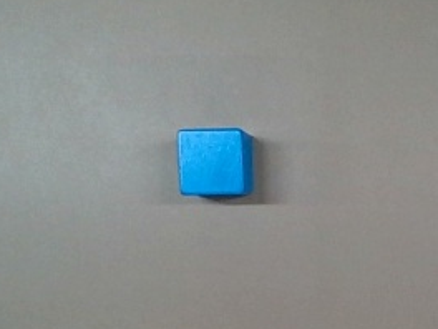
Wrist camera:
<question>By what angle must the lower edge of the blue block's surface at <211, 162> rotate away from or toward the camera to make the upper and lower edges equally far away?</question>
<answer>Turn it 2° away from the camera</answer>
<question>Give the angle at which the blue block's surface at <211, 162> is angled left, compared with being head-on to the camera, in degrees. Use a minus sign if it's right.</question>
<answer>10</answer>
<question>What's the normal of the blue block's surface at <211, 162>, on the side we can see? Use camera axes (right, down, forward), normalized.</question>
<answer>[-0.16, -0.03, -0.99]</answer>
